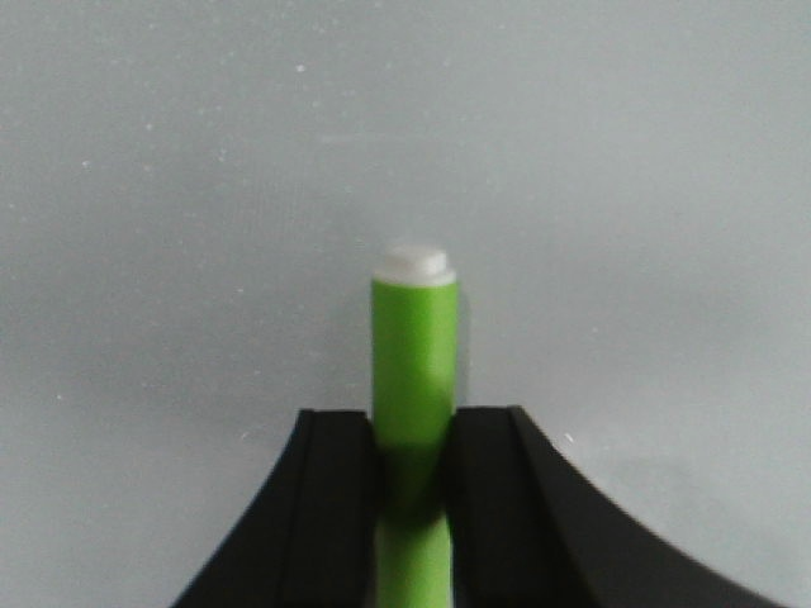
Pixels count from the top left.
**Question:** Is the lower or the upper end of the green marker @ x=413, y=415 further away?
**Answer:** lower

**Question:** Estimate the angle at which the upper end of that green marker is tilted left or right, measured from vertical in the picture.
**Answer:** 0 degrees

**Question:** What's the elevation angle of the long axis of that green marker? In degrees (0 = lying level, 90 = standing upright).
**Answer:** 5 degrees

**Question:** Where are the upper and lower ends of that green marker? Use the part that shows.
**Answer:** x=412, y=246 and x=415, y=607

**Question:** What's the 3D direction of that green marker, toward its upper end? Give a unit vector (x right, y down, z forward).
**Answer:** [-0.01, -0.96, -0.29]

